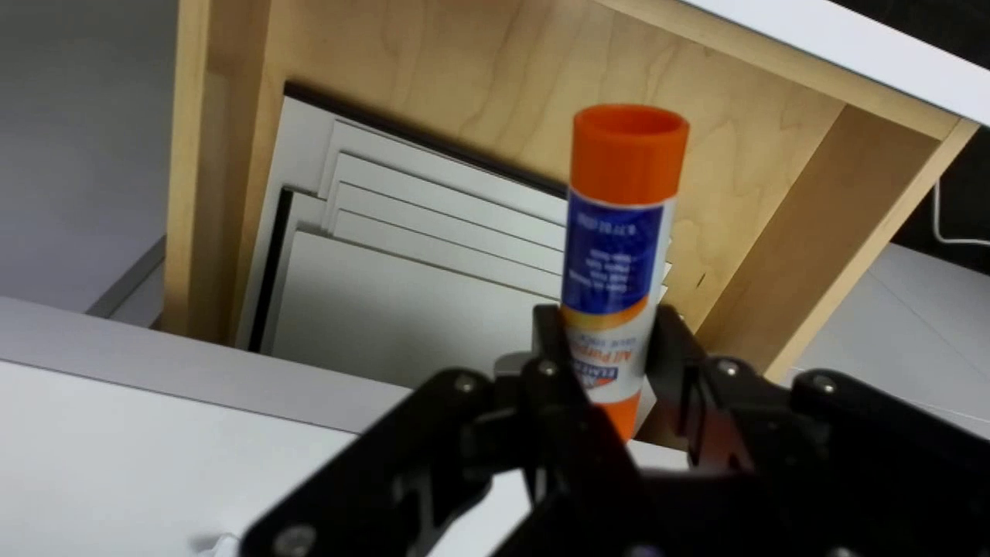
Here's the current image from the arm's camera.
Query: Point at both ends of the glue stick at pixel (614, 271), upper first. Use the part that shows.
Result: (631, 104) and (598, 435)
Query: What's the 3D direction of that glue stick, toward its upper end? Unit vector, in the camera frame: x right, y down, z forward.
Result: (-0.02, -0.87, -0.50)
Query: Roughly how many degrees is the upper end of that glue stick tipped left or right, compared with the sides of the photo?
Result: 6° right
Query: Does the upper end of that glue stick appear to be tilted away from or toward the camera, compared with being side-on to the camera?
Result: Toward the camera
